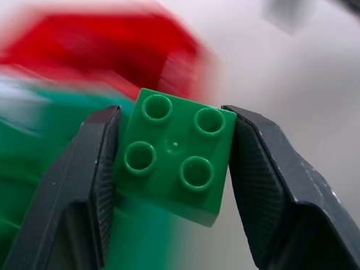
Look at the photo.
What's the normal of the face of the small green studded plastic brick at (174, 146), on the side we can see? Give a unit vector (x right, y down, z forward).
x=0.02, y=-0.27, z=-0.96
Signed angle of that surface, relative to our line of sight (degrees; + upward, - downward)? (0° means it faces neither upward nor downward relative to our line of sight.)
13
